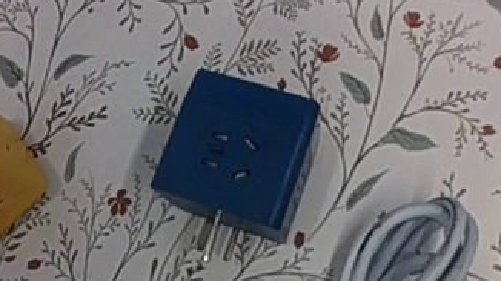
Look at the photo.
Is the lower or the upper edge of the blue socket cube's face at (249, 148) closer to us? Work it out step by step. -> Normal (right, down, forward): [-0.12, -0.30, -0.95]
Result: lower
